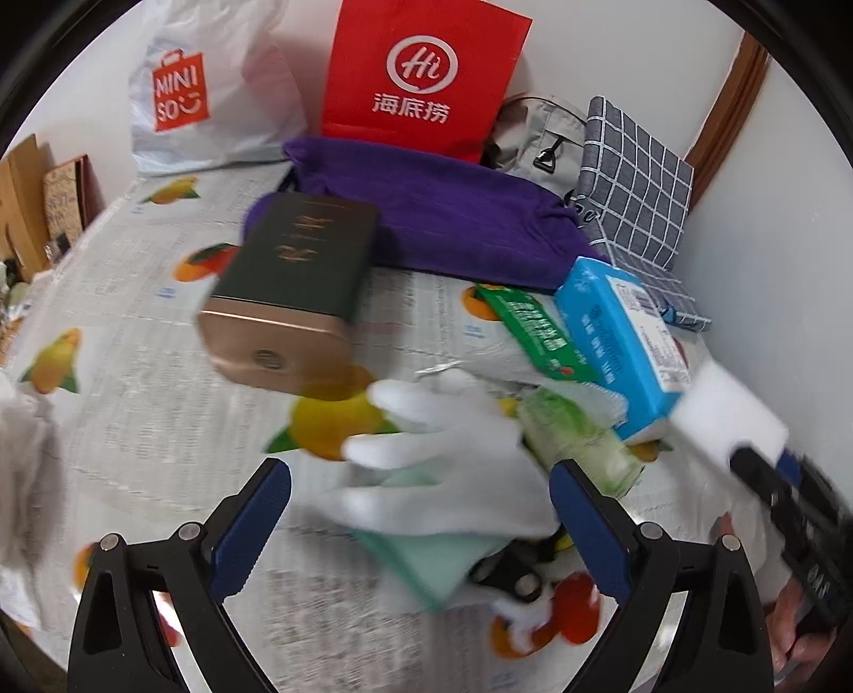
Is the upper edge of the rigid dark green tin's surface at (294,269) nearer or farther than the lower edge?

farther

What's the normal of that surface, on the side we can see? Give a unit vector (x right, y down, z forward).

x=0.26, y=-0.58, z=-0.77

